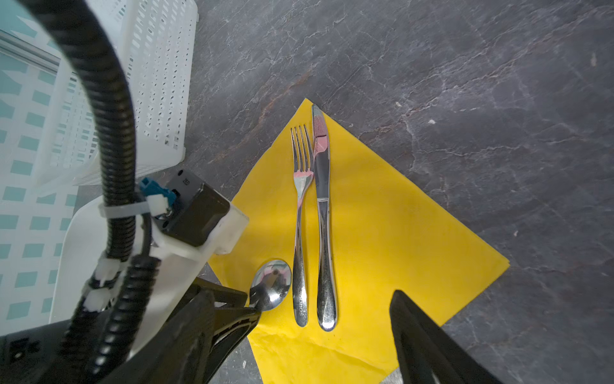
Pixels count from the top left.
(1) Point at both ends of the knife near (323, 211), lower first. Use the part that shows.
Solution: (328, 331) and (319, 104)
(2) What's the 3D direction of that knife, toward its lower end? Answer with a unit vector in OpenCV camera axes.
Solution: (0.02, 0.98, -0.20)
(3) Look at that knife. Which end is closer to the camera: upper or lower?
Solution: Lower
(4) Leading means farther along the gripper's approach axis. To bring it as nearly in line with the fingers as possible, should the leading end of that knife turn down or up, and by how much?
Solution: Turn it 50 degrees down
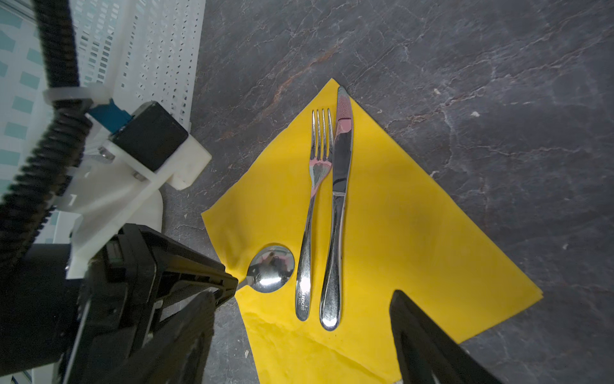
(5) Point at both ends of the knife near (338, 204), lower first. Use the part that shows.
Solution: (329, 330) and (347, 87)
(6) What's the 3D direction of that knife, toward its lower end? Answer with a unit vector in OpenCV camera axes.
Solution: (-0.10, 0.99, -0.12)
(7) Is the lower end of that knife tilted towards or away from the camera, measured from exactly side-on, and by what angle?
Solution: 6 degrees towards
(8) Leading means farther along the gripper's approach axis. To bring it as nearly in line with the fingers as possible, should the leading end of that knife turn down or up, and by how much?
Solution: Turn it 54 degrees down
